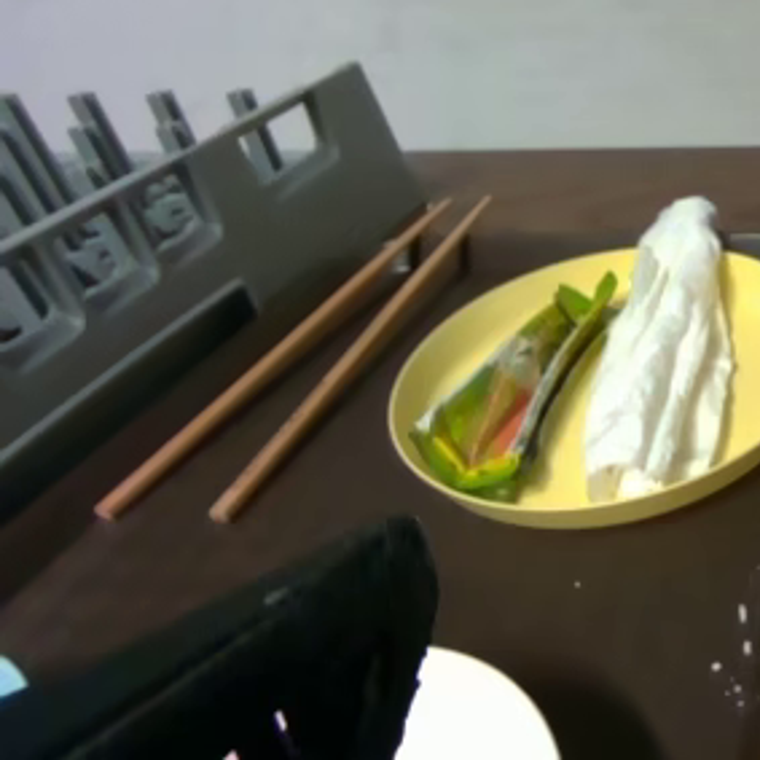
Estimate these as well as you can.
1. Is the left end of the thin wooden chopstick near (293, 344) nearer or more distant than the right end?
nearer
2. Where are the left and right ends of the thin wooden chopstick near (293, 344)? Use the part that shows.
(104, 518) and (448, 201)
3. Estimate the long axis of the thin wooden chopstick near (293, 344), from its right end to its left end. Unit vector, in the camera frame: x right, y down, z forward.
(-0.51, 0.64, -0.58)
